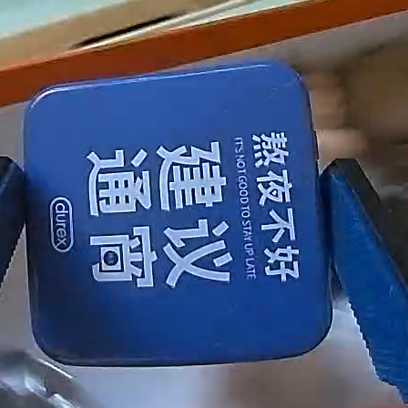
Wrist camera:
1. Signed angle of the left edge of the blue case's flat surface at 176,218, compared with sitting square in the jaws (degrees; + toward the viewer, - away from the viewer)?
-7
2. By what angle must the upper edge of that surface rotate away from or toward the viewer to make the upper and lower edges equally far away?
turn it toward the viewer by 8 deg
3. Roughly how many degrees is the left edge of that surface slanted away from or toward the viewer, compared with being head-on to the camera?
away by 5 deg
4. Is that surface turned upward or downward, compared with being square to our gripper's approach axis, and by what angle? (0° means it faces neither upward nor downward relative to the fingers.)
up by 42 deg
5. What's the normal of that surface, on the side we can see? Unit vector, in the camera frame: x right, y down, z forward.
(-0.04, -0.16, -0.99)
